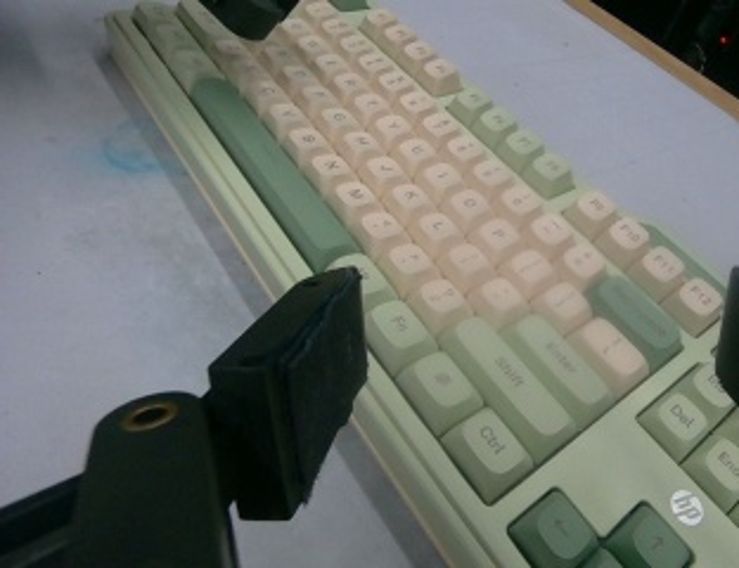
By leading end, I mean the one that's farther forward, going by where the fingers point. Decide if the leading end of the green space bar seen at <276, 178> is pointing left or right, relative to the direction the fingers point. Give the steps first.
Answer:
Ends: upper <203, 79>; lower <339, 263>
Axis, lower to upper (right, down, forward): [-0.50, -0.68, 0.54]
Fingers: [0.23, -0.31, 0.92]
Result: Left.
